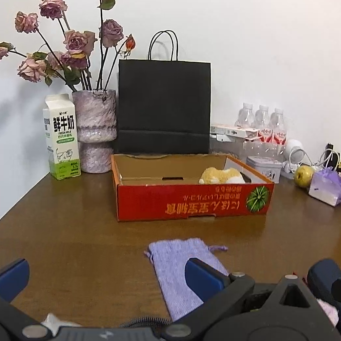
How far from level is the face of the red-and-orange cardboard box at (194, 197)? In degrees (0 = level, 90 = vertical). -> 88 deg
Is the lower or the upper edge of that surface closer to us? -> Upper
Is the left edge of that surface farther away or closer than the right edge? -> Closer
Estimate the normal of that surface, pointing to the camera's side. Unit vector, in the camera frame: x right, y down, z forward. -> [0.25, 0.34, -0.91]
